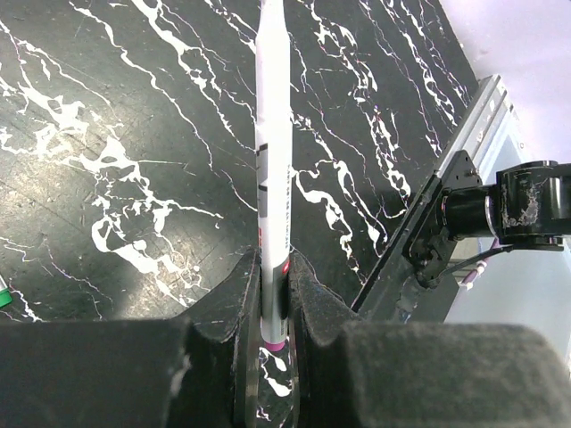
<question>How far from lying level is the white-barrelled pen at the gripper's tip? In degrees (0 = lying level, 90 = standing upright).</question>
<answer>32 deg</answer>
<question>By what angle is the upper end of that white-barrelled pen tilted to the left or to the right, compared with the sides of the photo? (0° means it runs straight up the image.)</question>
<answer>0 deg</answer>
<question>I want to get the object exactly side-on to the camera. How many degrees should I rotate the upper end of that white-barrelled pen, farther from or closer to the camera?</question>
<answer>turn it 35 deg farther from the camera</answer>
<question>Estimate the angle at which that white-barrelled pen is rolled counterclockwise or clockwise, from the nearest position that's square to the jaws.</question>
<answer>1 deg CW</answer>
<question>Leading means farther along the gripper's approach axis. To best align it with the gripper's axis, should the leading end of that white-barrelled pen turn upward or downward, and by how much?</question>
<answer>turn it 73 deg down</answer>
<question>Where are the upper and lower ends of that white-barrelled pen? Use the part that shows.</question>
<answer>(275, 0) and (273, 350)</answer>
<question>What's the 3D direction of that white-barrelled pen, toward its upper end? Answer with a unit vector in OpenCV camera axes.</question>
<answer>(0.02, -0.84, -0.54)</answer>
